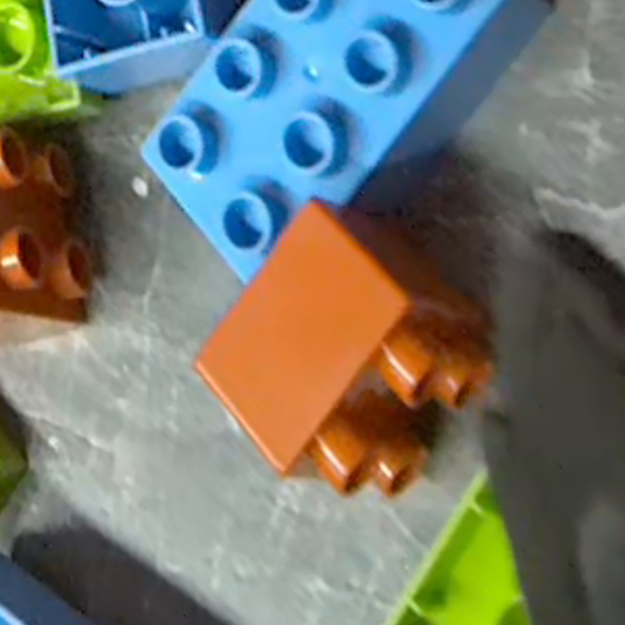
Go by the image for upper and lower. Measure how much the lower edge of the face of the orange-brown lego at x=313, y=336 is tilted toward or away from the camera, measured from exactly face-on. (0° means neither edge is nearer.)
3° toward the camera

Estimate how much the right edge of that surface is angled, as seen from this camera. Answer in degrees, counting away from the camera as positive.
-24

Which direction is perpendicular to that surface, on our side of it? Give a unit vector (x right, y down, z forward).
x=-0.40, y=-0.06, z=-0.91

